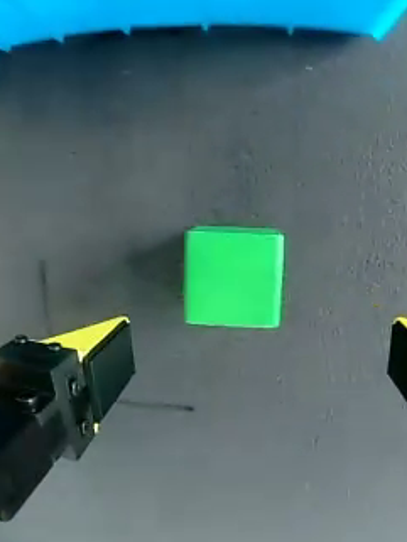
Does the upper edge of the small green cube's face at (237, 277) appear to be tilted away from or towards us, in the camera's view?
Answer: towards us
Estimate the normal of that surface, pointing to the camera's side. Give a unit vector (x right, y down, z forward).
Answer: x=-0.11, y=0.17, z=-0.98
